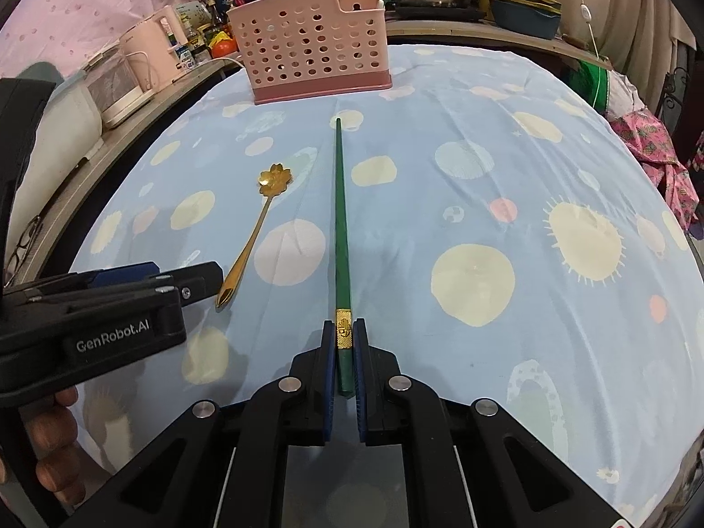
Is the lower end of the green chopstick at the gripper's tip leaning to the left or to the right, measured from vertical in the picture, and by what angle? 2° to the right
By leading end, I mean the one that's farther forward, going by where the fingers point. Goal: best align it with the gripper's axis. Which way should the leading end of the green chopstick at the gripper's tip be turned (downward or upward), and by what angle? Turn it 38° downward
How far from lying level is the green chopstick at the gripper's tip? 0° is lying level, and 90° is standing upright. 2°
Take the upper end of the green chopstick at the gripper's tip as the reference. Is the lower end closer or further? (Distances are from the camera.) Closer
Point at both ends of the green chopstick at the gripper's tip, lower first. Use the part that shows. (346, 397) and (337, 118)
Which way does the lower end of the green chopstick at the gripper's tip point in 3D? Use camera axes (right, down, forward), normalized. x=0.05, y=0.81, z=-0.59
